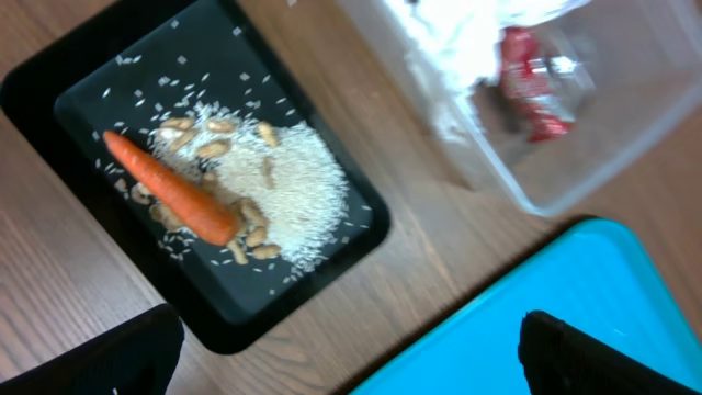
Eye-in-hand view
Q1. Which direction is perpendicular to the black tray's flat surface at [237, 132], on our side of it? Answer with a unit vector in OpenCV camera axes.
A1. (0.11, 0.06, -0.99)

